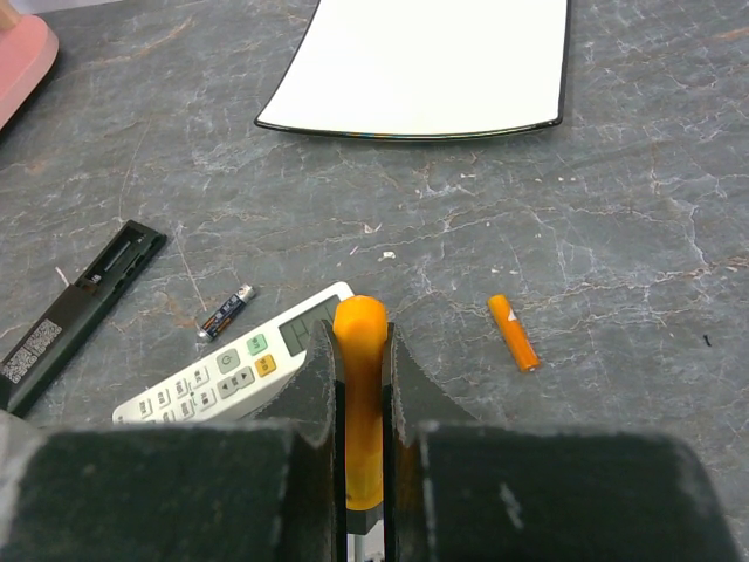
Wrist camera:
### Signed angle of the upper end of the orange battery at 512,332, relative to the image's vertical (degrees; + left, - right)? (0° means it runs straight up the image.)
27

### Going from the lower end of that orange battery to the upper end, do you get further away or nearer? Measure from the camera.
further away

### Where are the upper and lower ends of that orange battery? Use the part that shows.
493,295 and 532,370

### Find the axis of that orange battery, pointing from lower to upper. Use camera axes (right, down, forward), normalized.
x=-0.29, y=-0.80, z=0.52

